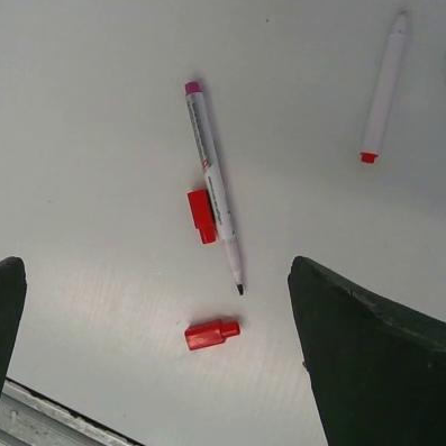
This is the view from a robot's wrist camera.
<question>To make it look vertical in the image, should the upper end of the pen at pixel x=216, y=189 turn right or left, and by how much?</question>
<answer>Turn it right by 14°</answer>
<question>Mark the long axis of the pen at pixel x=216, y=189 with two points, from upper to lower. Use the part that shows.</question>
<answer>x=189, y=82 and x=242, y=294</answer>
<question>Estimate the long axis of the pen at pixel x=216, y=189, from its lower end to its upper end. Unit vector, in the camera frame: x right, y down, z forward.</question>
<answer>(-0.24, -0.97, -0.05)</answer>
